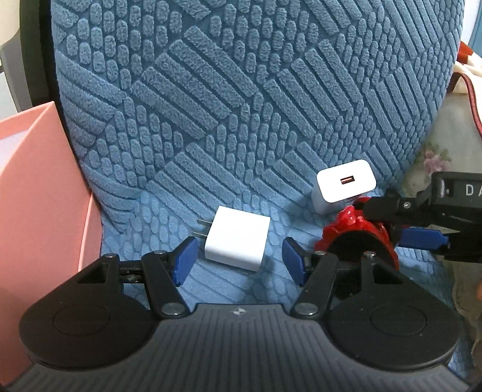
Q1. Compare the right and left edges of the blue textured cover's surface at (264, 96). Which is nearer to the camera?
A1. the left edge

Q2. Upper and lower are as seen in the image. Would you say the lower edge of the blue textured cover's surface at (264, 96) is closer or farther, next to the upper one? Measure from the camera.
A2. farther

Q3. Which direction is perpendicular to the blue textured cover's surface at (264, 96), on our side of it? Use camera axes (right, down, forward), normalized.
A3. x=0.19, y=0.67, z=-0.71

